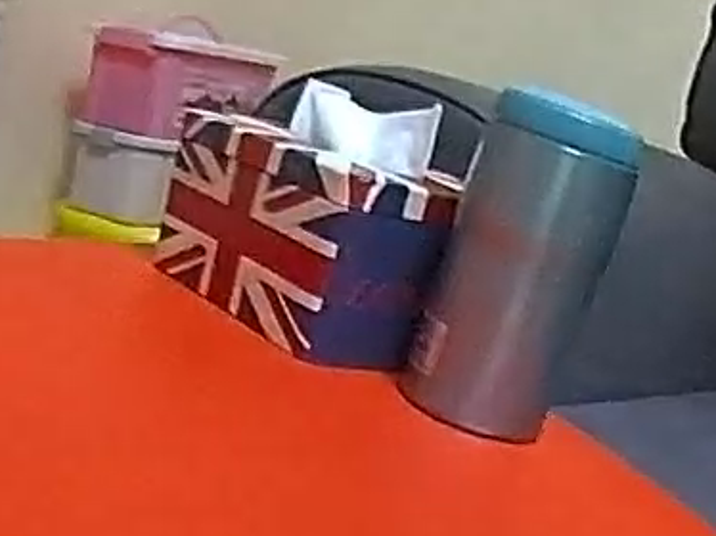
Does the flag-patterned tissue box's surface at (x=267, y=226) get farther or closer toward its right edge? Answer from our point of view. Closer
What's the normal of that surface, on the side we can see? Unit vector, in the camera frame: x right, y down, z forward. [-0.79, -0.11, -0.61]
